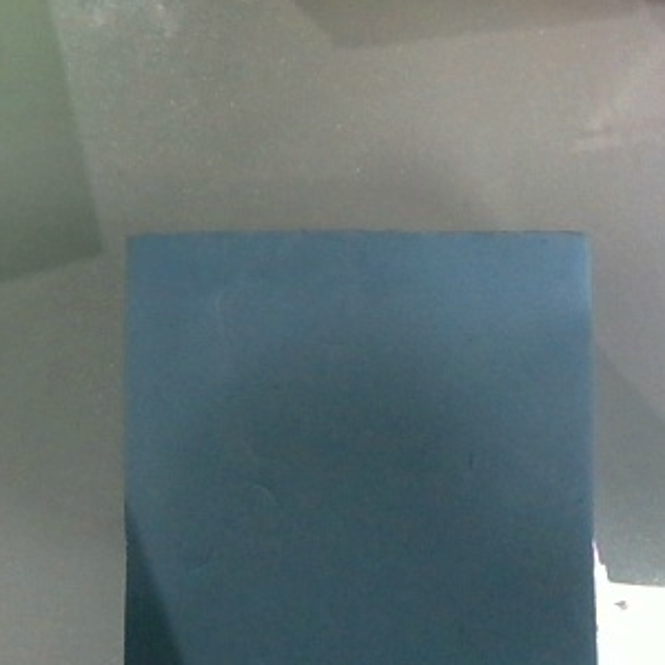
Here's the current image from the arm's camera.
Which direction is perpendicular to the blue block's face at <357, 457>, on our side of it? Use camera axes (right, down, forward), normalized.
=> [-0.03, 0.04, -1.00]
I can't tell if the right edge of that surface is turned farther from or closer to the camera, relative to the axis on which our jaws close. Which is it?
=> closer
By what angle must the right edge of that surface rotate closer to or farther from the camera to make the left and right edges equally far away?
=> 0 degrees
